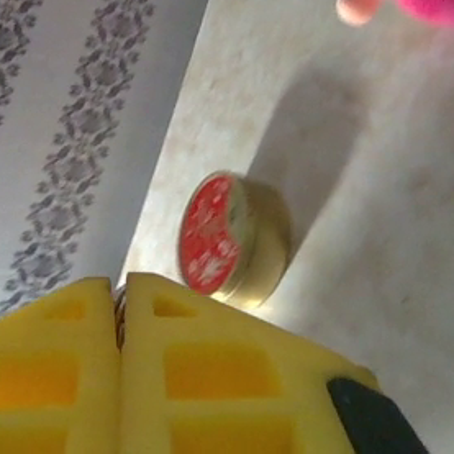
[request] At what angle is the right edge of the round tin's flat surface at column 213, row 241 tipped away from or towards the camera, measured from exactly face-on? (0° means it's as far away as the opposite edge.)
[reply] Towards the camera by 58°
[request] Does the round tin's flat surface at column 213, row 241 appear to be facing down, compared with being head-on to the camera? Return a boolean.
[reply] False
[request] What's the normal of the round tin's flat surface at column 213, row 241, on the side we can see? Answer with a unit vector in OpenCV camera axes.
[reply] (-0.82, -0.23, -0.53)
